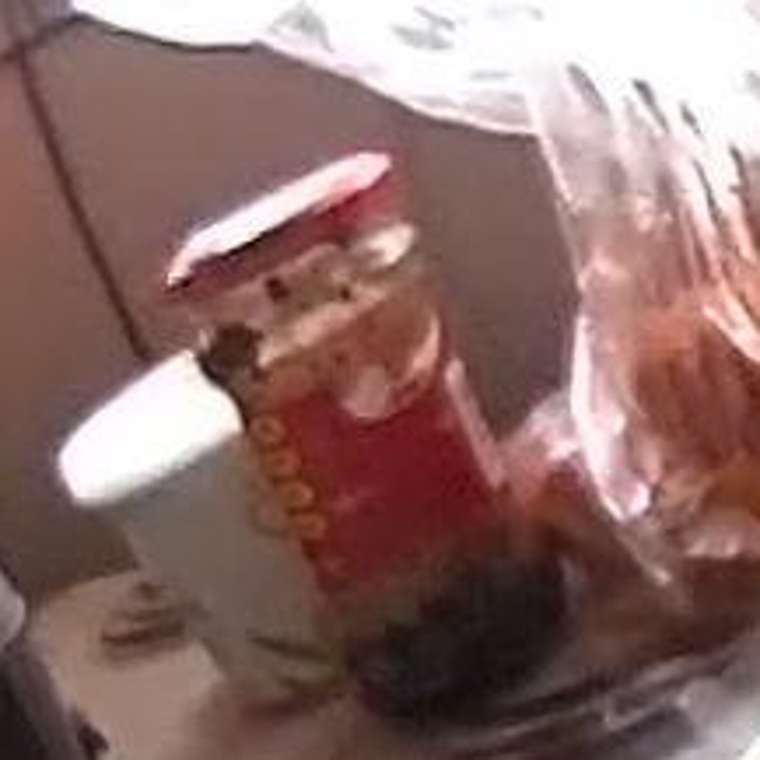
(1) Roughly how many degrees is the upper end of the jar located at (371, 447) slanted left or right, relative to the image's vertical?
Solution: left by 24 deg
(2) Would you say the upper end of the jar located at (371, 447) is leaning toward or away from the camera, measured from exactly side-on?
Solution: toward
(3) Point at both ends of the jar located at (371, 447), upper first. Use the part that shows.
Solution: (266, 189) and (489, 700)
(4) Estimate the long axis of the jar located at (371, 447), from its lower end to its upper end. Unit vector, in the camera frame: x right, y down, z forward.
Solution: x=-0.42, y=-0.88, z=-0.20
